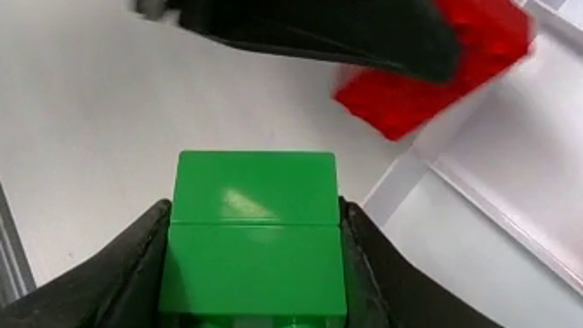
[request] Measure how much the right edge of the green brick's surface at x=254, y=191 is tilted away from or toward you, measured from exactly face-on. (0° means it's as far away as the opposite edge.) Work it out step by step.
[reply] Normal (right, down, forward): x=0.01, y=-0.63, z=-0.78
Result: toward by 3°
